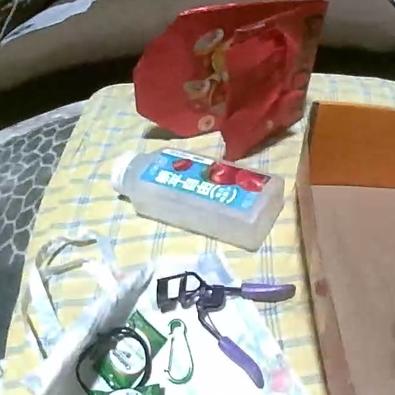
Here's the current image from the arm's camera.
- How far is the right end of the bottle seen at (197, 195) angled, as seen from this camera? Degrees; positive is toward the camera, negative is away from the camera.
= 28
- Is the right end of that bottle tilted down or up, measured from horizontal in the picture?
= Down
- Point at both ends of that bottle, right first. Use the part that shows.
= (277, 222) and (117, 171)
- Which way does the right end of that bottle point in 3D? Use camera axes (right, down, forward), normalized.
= [0.85, 0.30, -0.44]
